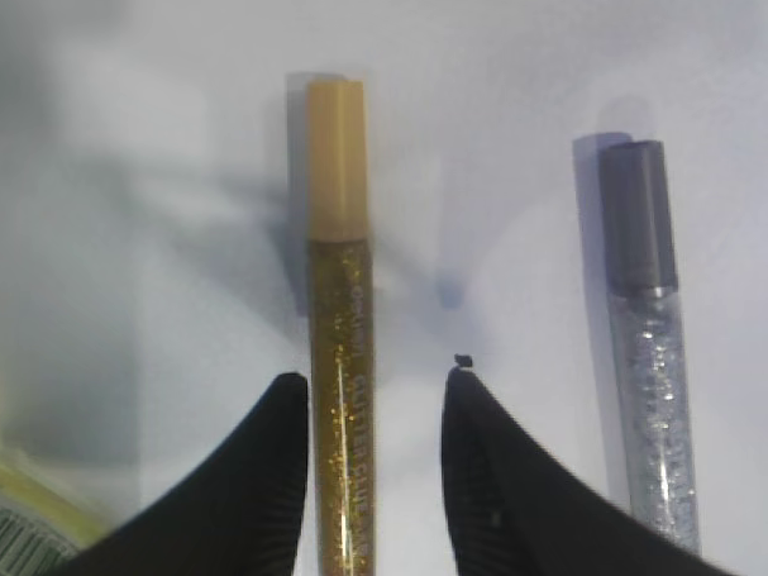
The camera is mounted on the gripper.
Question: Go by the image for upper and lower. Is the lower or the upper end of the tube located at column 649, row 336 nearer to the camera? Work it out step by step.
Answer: Ends: upper column 632, row 142; lower column 667, row 549
Axis, lower to upper (right, down, forward): [-0.18, -0.94, -0.30]
Result: upper

